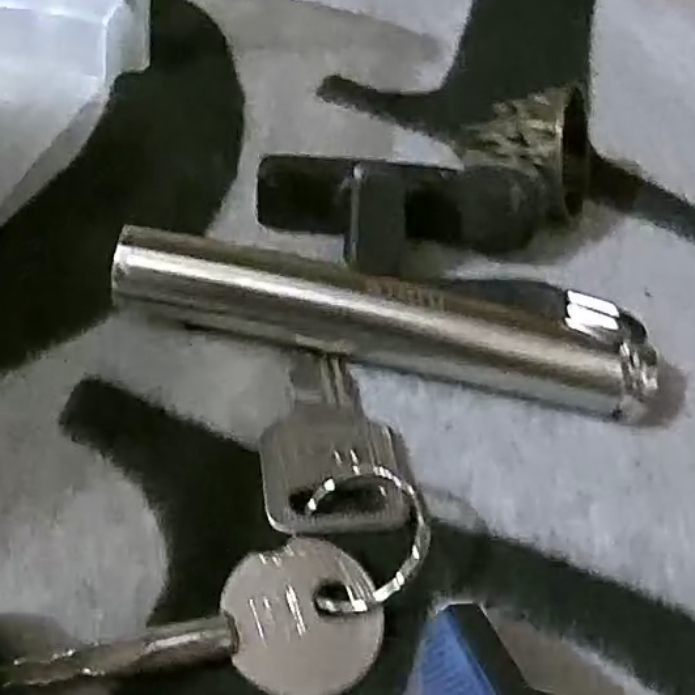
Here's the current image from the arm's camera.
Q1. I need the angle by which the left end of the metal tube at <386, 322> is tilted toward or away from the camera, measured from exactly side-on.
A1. 6° toward.

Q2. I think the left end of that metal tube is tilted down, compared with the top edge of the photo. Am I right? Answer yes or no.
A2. No.

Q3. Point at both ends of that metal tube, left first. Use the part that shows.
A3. <111, 271> and <658, 384>

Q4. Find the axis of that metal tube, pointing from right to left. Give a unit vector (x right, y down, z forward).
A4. (-0.98, -0.19, -0.05)

